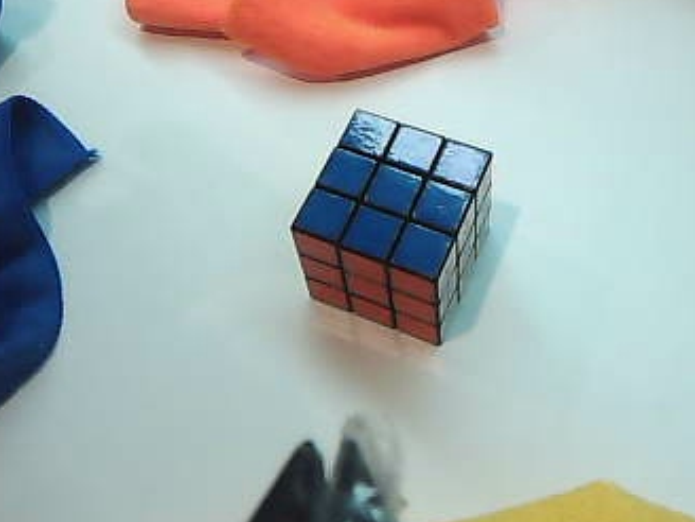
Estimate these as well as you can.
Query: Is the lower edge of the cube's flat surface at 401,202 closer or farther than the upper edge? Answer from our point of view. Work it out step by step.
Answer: Normal (right, down, forward): x=-0.11, y=-0.43, z=-0.90
Result: closer
